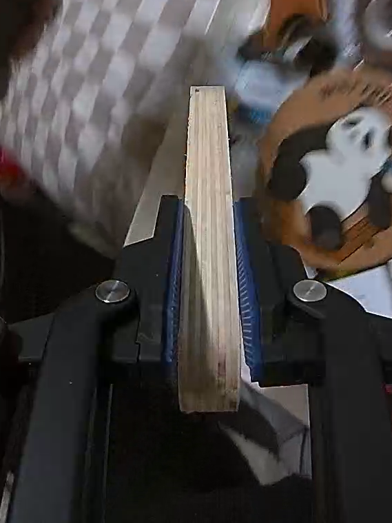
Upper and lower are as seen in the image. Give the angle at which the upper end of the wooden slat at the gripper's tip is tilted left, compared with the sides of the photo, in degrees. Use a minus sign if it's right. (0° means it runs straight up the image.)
0

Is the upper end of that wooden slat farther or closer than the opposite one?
farther

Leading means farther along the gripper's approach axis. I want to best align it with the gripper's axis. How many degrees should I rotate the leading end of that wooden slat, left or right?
0 deg

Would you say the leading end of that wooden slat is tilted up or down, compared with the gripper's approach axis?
up

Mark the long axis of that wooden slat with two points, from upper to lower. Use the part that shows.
<208, 87> and <209, 412>

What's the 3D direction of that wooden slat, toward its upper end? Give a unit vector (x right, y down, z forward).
(0.01, -0.92, 0.40)

